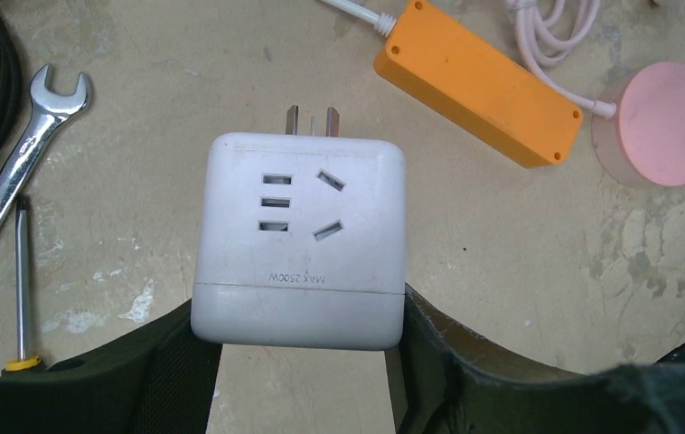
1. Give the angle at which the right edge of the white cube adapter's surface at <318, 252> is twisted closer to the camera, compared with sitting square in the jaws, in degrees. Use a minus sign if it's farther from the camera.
-1
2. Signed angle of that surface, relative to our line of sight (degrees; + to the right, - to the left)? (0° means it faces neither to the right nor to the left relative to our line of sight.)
0
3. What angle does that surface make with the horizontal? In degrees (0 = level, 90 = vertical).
15 degrees
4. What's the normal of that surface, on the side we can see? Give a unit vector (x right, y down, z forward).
[0.06, -0.19, -0.98]
